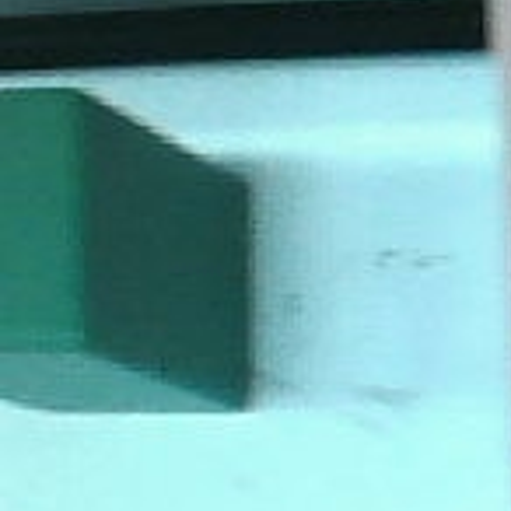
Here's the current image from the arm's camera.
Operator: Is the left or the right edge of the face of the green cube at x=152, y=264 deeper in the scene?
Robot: Right.
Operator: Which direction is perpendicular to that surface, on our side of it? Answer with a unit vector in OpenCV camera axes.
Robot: (0.83, -0.05, -0.55)
